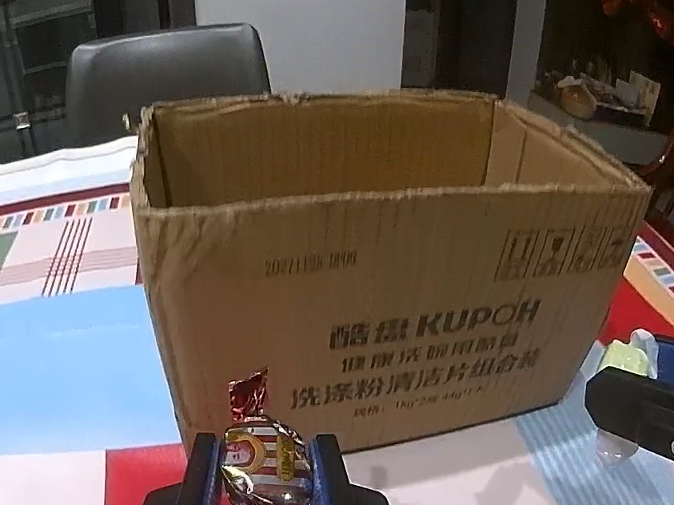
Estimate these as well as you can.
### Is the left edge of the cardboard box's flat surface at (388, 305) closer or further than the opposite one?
closer

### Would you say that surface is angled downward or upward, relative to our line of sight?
downward

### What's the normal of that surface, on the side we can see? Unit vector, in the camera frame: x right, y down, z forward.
x=0.27, y=0.53, z=-0.80

